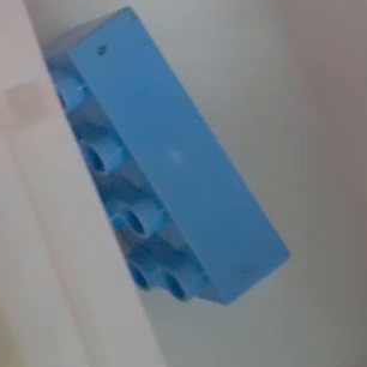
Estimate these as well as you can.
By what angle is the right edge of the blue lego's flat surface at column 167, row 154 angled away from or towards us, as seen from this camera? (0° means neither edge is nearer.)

28 degrees away from us.

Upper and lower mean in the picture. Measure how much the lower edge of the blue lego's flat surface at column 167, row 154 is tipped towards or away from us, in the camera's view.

2 degrees towards us.

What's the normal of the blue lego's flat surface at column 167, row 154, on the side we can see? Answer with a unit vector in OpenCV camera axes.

[0.49, 0.00, -0.87]

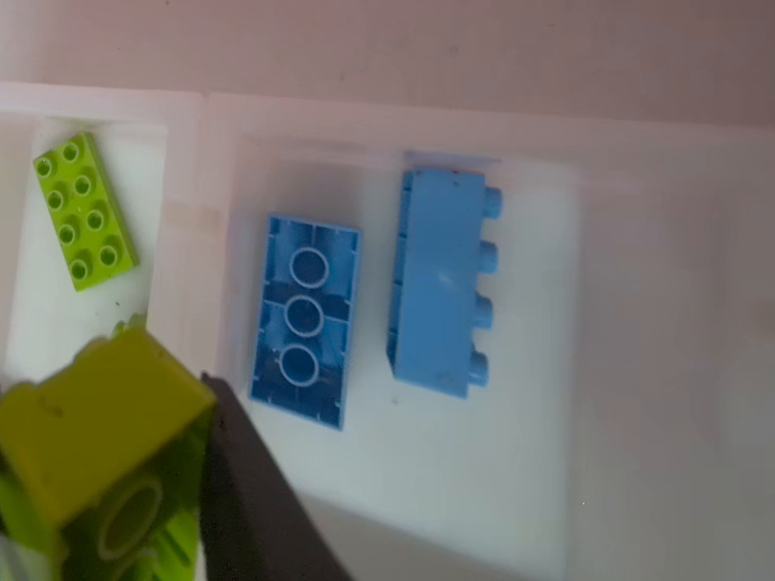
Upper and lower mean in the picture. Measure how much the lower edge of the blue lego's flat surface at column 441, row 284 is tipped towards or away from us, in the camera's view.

7 degrees away from us.

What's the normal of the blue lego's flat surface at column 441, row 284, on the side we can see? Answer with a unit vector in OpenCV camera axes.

[0.03, 0.14, -0.99]

